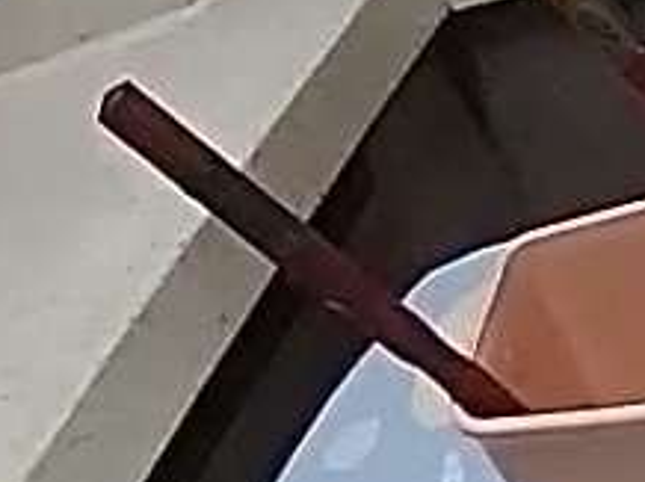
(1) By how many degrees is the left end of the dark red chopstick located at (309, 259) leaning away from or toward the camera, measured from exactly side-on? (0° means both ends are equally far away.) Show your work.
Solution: Ends: left (105, 94); right (517, 421)
Axis, right to left (right, down, forward): [-0.76, -0.60, -0.25]
Result: Toward by 15 degrees.
